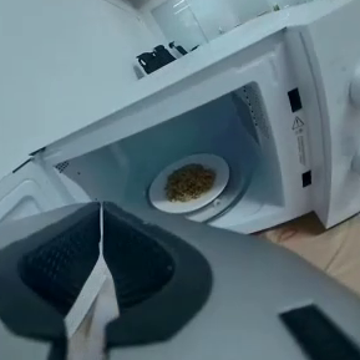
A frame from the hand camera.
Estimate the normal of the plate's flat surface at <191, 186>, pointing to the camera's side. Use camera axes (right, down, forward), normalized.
x=-0.38, y=-0.67, z=-0.64
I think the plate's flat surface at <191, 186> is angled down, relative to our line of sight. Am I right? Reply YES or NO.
NO
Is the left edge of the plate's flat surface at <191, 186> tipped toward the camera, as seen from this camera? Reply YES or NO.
NO
